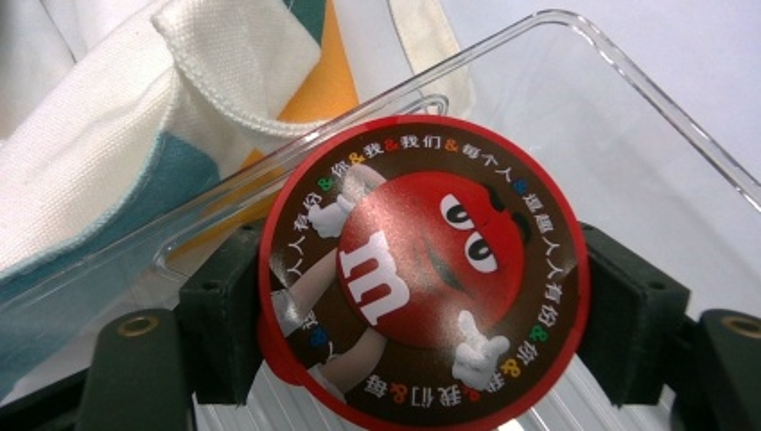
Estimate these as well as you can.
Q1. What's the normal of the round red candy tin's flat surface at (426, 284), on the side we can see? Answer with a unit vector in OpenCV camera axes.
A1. x=0.02, y=-0.28, z=-0.96

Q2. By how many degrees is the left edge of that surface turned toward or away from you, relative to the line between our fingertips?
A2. 0 degrees

